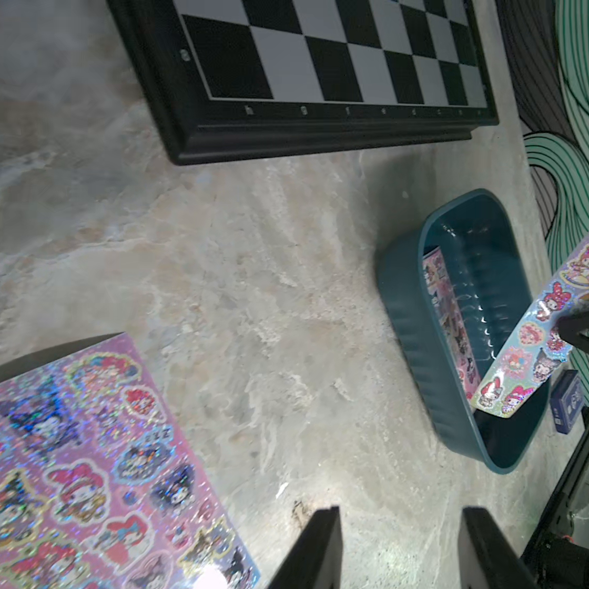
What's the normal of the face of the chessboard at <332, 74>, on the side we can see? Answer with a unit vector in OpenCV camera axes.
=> [0.47, -0.12, -0.88]
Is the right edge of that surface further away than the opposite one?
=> yes
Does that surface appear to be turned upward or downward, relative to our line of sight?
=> up
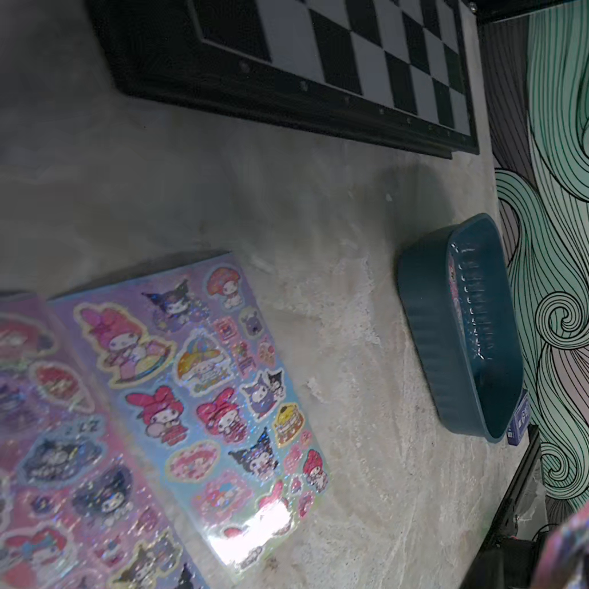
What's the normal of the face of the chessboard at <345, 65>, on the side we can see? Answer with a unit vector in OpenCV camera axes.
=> [0.67, -0.08, -0.74]
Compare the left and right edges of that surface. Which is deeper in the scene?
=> right
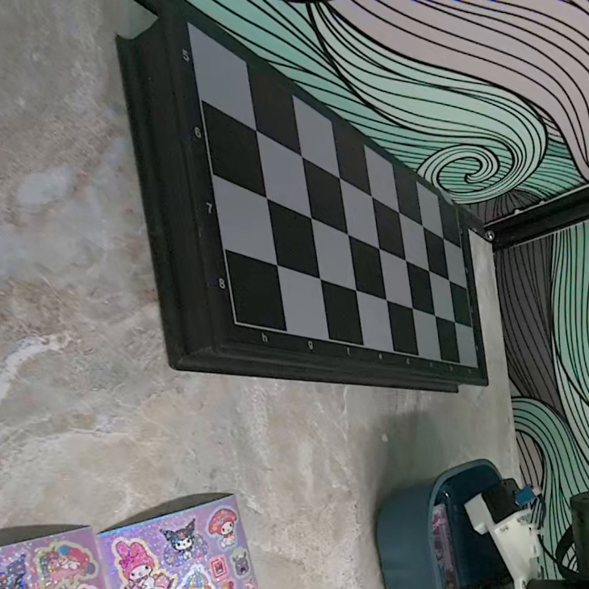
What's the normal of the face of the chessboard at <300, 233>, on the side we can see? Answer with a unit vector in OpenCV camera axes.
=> [0.70, -0.29, -0.65]
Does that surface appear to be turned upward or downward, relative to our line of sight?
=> up
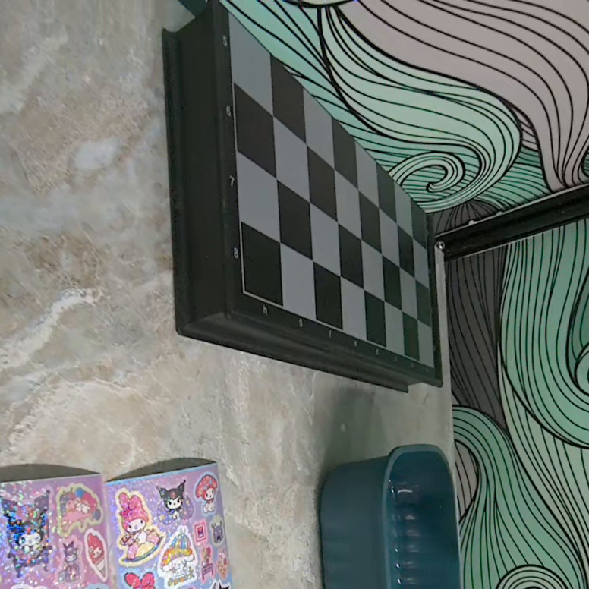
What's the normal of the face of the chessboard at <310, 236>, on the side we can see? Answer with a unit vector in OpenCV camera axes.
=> [0.82, -0.23, -0.53]
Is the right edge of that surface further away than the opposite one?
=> yes
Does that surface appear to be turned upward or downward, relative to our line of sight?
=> up
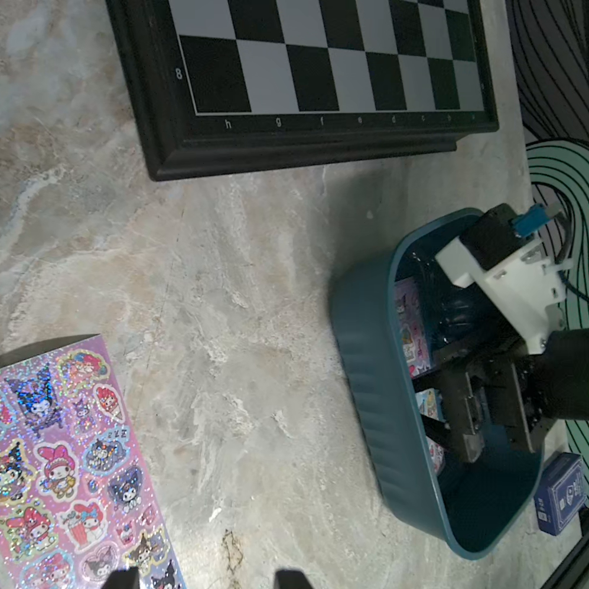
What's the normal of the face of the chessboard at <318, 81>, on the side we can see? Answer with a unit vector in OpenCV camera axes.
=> [0.65, -0.14, -0.74]
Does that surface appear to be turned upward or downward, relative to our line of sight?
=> up
